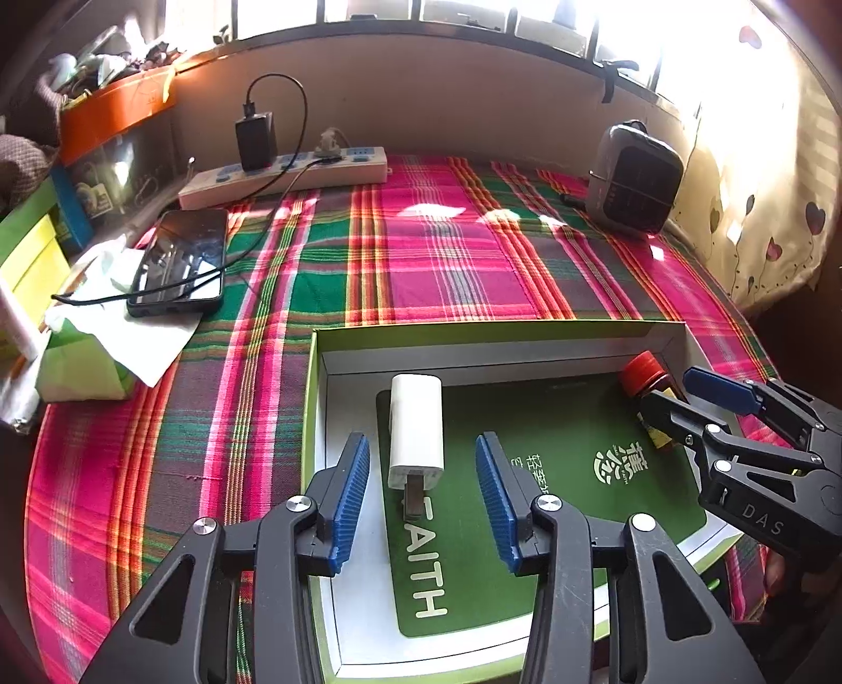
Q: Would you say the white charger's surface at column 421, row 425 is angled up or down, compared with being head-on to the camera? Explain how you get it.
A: Normal (right, down, forward): (0.17, -0.64, -0.75)
Result: Up.
